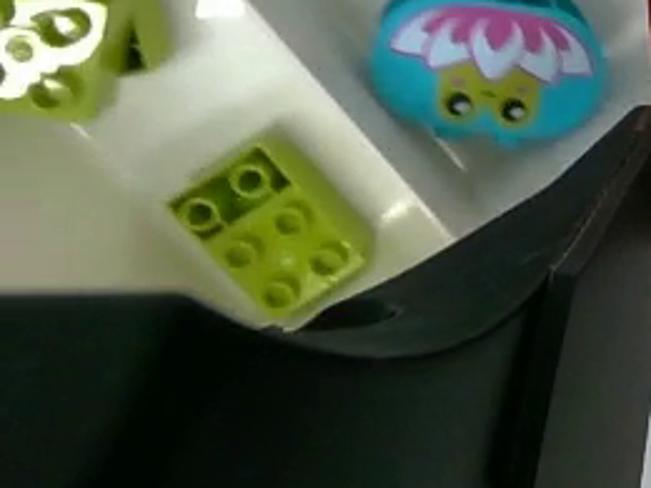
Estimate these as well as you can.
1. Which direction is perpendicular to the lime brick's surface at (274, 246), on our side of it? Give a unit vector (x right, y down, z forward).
x=-0.16, y=0.32, z=-0.93
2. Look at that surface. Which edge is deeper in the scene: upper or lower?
Lower
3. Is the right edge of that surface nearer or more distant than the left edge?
Nearer
